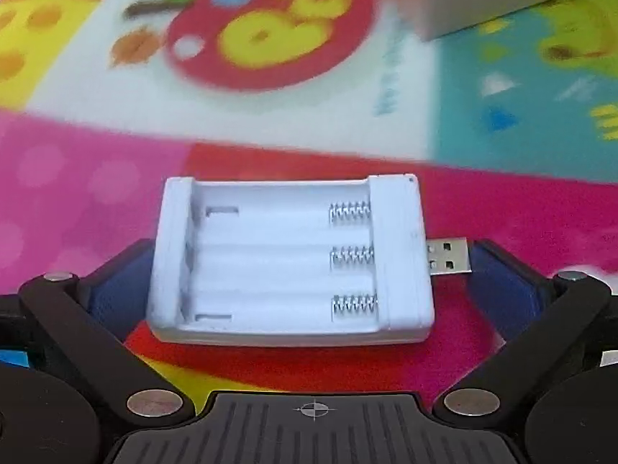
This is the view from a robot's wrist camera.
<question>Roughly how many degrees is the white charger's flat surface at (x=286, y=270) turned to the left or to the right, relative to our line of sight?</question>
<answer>left by 6 degrees</answer>
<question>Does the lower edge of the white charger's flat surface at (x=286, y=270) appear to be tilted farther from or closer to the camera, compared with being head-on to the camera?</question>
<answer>closer</answer>
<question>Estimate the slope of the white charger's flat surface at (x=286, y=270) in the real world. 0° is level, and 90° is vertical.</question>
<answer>6 degrees</answer>
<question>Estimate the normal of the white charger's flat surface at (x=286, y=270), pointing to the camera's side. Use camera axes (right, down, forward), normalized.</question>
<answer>x=-0.06, y=-0.40, z=-0.91</answer>
